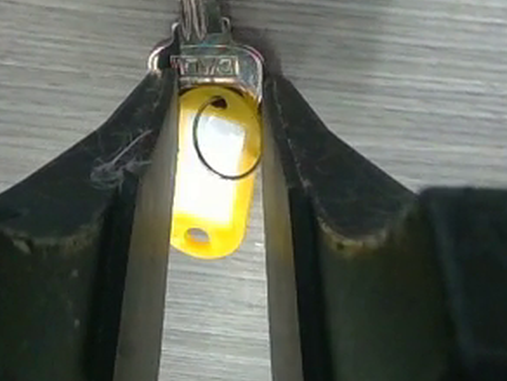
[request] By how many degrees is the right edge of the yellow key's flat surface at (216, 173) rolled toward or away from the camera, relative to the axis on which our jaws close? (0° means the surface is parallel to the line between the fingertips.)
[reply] 1° toward
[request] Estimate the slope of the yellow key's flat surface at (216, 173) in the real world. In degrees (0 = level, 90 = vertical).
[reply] 9°
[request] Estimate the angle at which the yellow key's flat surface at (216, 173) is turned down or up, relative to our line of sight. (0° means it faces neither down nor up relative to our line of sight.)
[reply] 35° down
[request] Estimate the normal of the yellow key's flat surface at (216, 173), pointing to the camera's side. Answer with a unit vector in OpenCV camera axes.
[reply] x=0.02, y=0.60, z=-0.80
